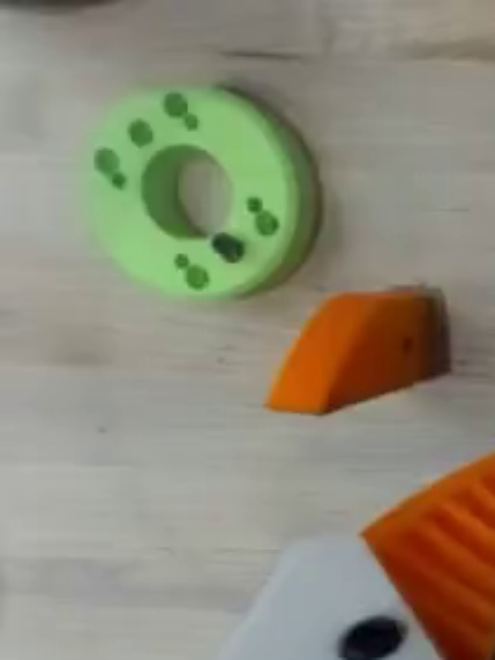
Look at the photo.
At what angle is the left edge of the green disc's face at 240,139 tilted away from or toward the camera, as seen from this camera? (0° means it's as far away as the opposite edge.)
32 deg away from the camera
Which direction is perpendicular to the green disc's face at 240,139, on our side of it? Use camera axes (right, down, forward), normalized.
x=-0.53, y=0.09, z=-0.85
